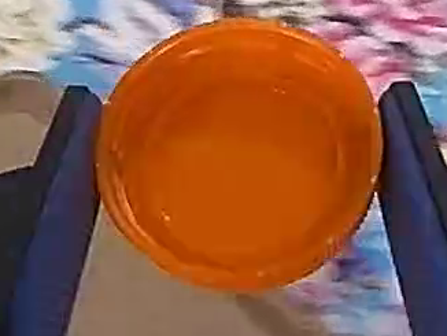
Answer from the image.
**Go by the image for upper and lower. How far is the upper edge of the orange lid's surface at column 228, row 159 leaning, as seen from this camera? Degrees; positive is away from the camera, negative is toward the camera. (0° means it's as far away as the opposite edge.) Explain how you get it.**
Normal (right, down, forward): (-0.08, -0.08, -0.99)
Result: 5

